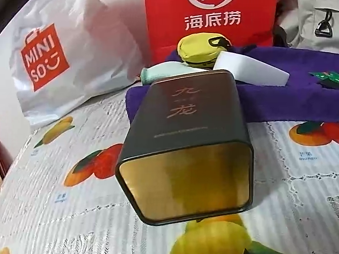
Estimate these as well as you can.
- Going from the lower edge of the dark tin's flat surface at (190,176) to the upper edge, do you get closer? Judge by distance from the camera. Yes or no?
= Yes
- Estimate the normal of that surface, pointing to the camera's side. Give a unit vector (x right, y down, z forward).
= x=-0.07, y=0.53, z=-0.85
